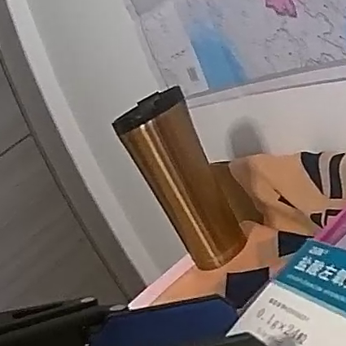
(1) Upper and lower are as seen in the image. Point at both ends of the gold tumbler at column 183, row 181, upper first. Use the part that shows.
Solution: column 146, row 97 and column 224, row 264
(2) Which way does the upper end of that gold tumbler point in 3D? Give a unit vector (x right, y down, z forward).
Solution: (-0.44, -0.86, -0.25)
